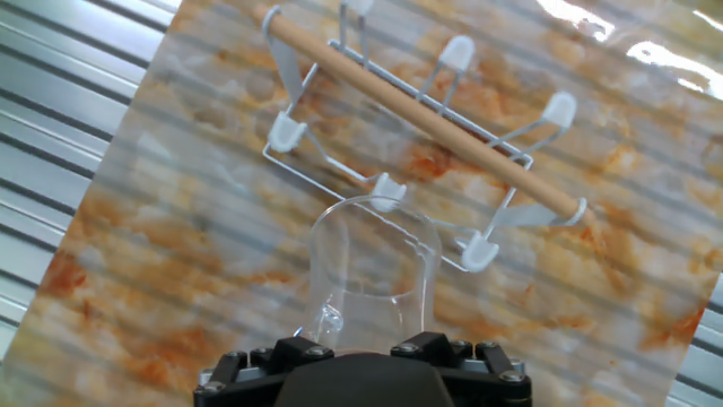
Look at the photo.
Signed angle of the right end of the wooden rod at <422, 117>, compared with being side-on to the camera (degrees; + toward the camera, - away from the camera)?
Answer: 0
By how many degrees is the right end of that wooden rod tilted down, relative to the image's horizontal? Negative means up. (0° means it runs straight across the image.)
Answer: 32
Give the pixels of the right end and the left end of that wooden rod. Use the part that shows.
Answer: <575, 213> and <270, 21>
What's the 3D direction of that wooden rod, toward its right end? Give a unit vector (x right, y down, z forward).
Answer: (0.85, 0.53, -0.01)
